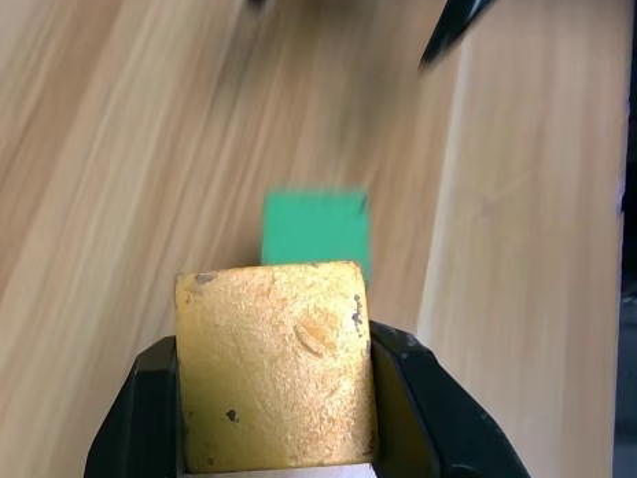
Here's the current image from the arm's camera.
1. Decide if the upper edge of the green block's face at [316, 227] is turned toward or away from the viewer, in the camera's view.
away
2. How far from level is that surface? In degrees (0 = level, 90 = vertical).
2 degrees
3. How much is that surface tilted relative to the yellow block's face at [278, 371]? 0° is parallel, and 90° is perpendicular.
10 degrees
